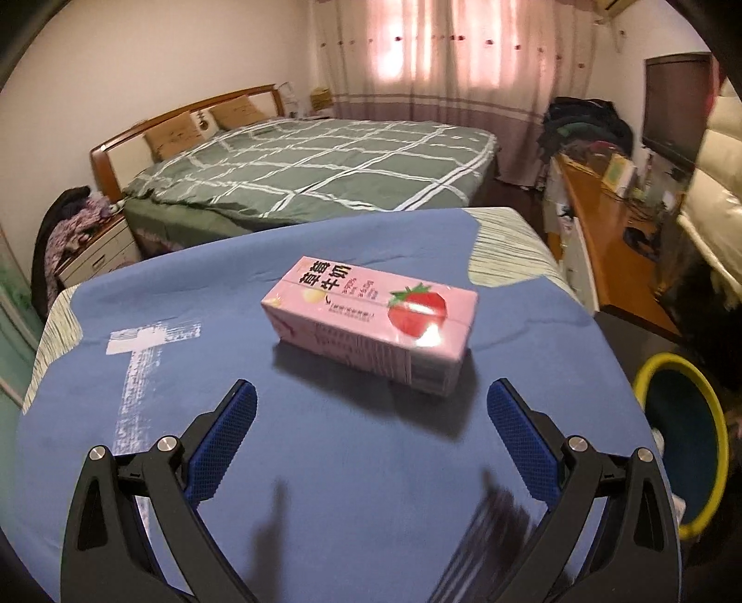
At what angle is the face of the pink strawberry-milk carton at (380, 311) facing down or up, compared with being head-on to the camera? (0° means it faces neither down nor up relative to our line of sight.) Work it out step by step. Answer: Normal (right, down, forward): (-0.16, -0.67, -0.72)
Result: up by 41 degrees
